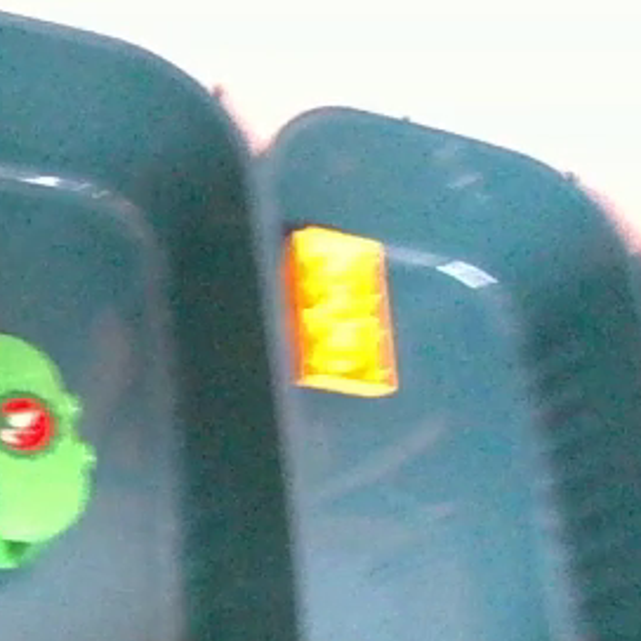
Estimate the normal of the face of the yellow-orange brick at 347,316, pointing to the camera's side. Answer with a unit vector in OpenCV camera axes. x=0.44, y=-0.41, z=-0.80
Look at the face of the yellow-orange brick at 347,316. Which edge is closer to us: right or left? left
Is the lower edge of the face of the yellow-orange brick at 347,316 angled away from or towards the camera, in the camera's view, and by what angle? 28° towards
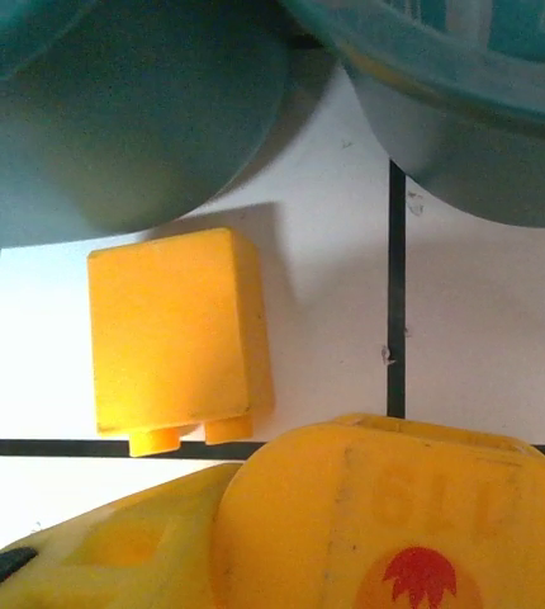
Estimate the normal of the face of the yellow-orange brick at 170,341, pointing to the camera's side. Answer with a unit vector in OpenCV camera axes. x=-0.32, y=-0.17, z=-0.93
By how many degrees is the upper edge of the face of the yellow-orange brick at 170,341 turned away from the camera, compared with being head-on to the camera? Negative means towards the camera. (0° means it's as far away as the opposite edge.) 7
